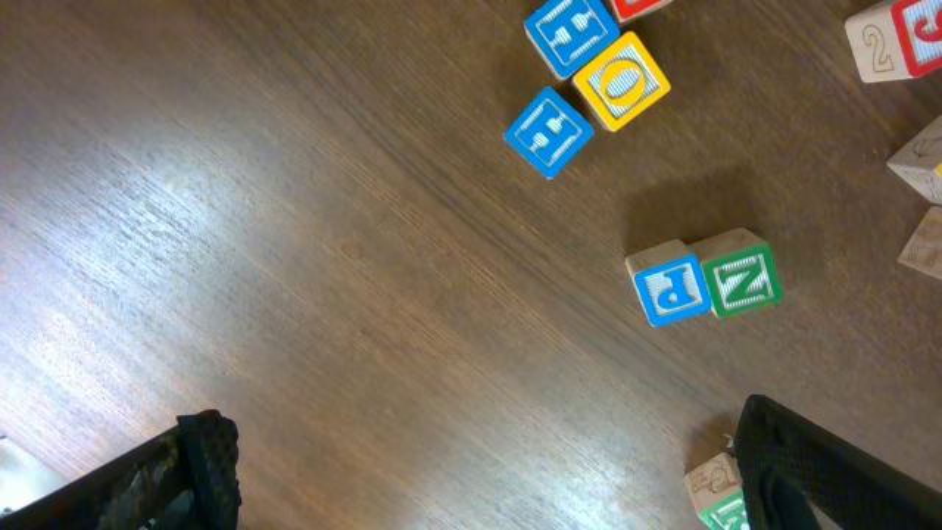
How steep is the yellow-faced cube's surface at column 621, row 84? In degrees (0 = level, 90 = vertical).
2 degrees
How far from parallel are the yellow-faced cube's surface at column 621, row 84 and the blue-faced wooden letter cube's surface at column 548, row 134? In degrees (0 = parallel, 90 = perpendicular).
2 degrees
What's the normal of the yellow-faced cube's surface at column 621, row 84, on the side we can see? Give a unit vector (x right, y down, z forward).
x=-0.14, y=0.28, z=-0.95
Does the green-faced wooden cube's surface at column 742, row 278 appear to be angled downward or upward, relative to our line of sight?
downward
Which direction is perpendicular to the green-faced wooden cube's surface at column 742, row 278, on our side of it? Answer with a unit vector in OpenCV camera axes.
x=-0.18, y=0.29, z=-0.94
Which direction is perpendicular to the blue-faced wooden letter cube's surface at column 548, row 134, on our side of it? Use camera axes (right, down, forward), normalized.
x=-0.16, y=0.30, z=-0.94
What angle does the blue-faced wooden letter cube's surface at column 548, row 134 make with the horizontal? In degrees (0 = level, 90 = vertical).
1 degree
